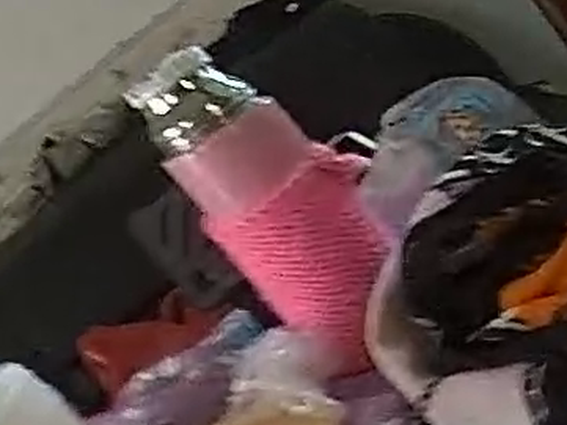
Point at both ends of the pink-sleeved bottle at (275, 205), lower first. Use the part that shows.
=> (372, 361) and (165, 58)
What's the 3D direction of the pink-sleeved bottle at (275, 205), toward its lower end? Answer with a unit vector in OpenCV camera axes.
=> (0.51, 0.86, -0.03)
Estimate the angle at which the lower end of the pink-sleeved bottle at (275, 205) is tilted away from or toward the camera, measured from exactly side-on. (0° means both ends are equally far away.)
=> toward by 2 degrees
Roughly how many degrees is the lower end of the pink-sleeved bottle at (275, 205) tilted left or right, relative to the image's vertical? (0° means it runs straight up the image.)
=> right by 34 degrees
